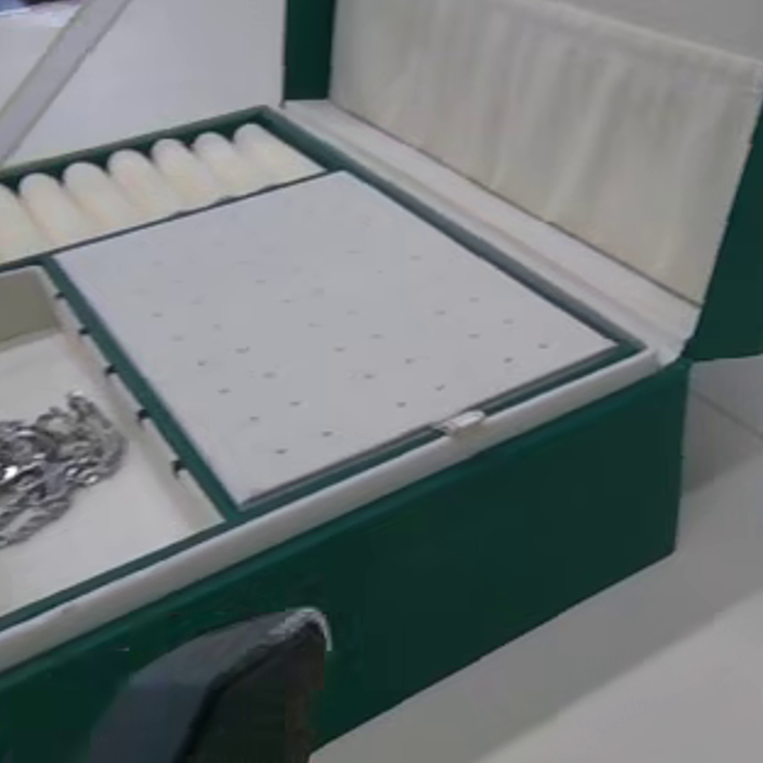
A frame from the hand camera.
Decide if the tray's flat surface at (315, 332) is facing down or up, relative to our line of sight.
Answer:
up
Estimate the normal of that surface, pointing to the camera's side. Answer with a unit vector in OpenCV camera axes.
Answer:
(-0.16, -0.83, -0.54)
